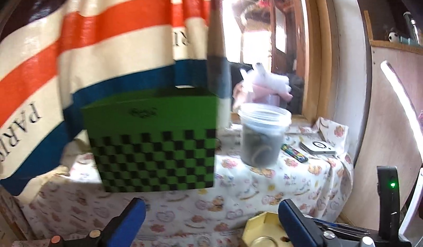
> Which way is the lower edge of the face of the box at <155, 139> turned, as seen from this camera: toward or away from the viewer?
away
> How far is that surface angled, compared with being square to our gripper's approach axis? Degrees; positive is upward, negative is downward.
-13
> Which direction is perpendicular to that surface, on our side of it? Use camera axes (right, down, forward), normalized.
x=0.19, y=0.30, z=-0.93
